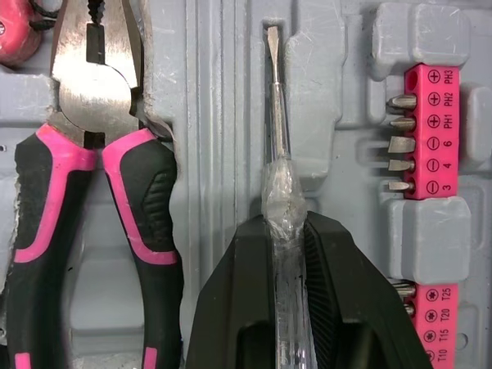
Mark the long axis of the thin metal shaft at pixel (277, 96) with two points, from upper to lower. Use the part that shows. (273, 26) and (281, 160)
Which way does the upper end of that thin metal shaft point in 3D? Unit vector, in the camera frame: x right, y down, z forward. x=-0.05, y=-1.00, z=0.04
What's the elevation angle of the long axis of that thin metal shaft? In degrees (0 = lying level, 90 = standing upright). 2°
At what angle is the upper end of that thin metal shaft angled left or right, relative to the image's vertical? Left by 3°
